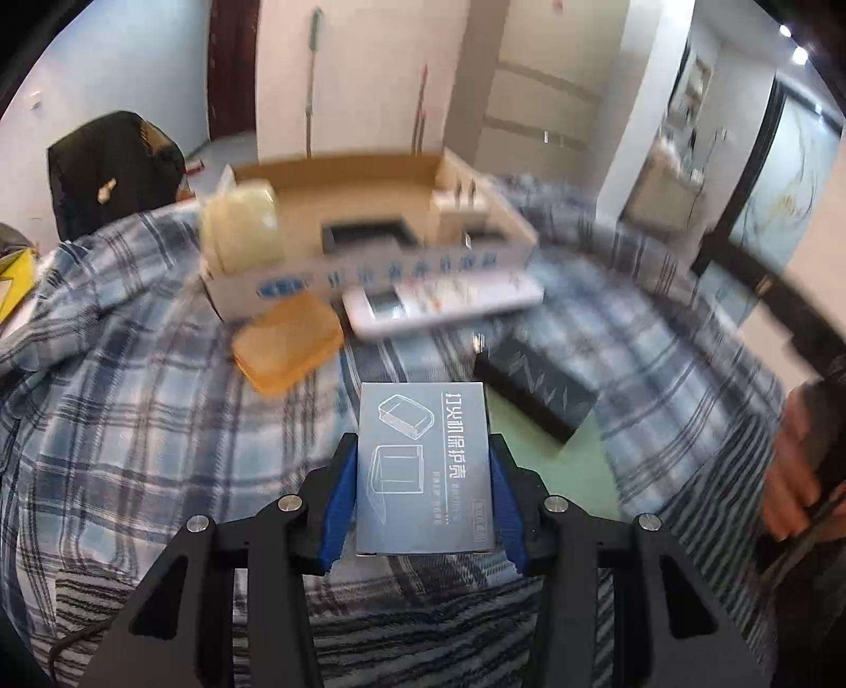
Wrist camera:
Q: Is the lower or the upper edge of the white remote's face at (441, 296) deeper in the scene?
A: upper
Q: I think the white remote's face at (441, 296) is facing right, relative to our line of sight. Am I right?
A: yes
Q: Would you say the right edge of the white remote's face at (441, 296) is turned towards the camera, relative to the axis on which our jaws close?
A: no
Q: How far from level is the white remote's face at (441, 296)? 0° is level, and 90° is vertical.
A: 2 deg
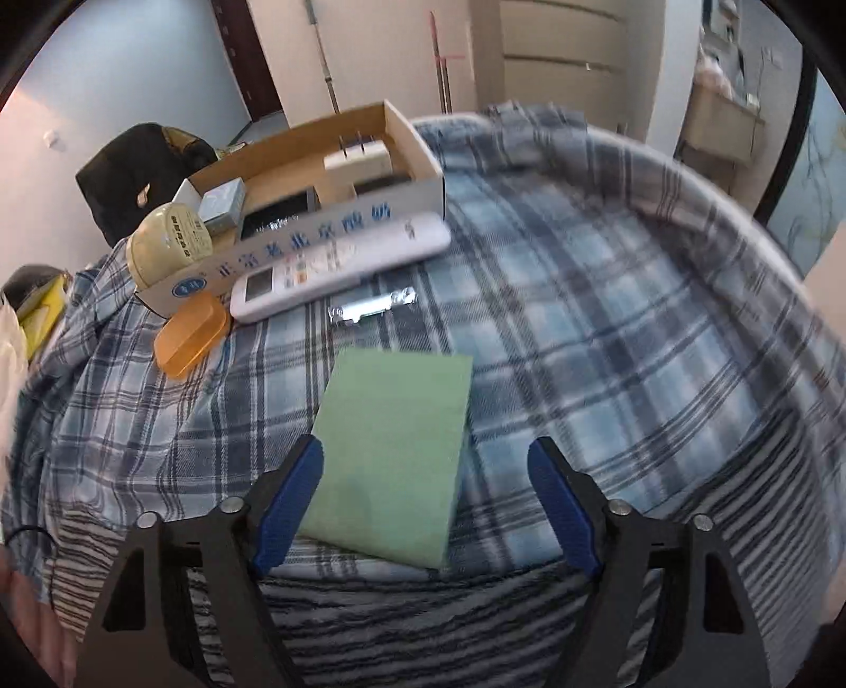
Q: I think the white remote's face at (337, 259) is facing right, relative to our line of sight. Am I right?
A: no
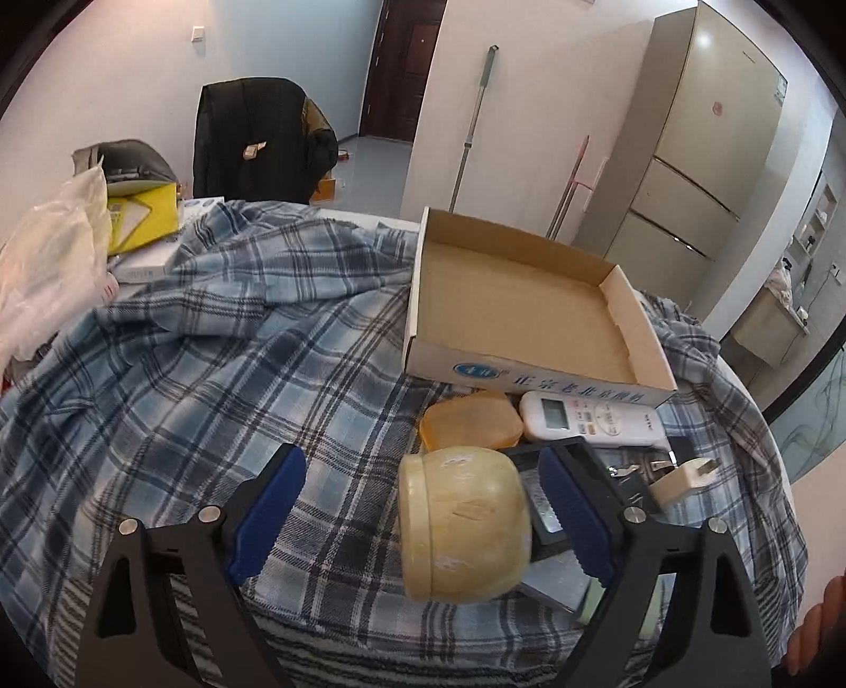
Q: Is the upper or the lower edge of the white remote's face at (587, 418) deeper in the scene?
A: upper
